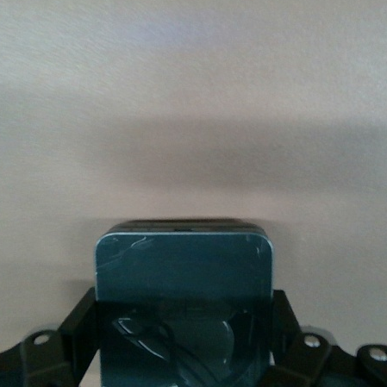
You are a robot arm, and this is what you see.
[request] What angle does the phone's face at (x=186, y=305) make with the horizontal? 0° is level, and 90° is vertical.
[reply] 8 deg
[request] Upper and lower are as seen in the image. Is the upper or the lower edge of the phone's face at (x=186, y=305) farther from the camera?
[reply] lower
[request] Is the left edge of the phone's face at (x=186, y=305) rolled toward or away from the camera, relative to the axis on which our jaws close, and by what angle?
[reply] 0 deg
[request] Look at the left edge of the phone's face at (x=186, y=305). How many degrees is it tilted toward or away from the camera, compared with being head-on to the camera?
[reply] 4 deg away
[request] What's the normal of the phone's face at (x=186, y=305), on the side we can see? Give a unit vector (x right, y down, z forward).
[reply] x=-0.04, y=0.13, z=-0.99
